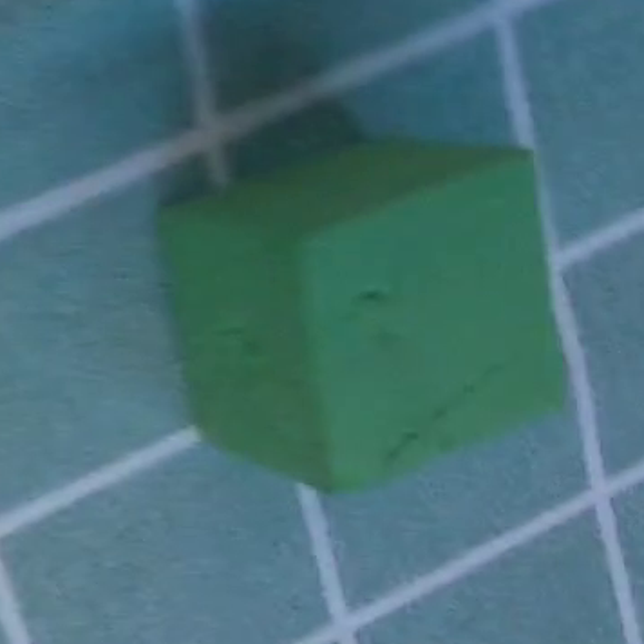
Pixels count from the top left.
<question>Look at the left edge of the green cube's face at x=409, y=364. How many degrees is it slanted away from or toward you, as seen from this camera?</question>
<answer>35° toward me.</answer>
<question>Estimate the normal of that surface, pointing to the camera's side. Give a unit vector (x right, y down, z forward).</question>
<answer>x=0.53, y=0.04, z=-0.85</answer>
